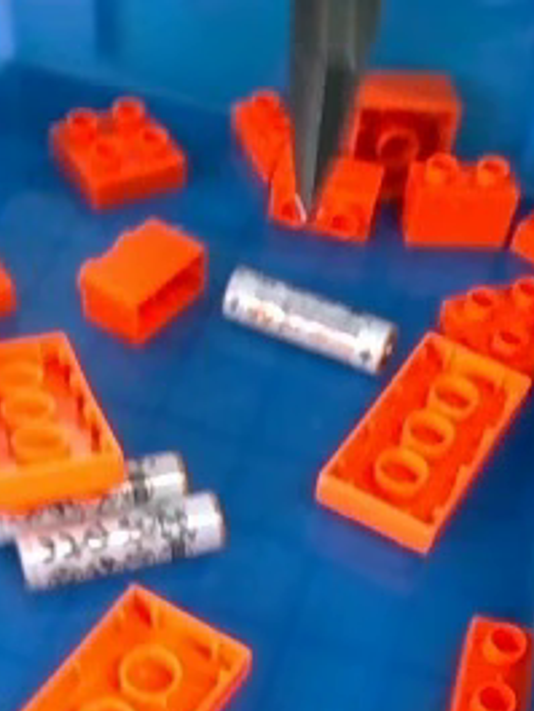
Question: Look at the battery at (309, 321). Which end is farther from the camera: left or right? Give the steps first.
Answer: Ends: left (225, 289); right (391, 353)
Axis, right to left (right, down, forward): (-0.91, -0.35, 0.22)
Result: Left.

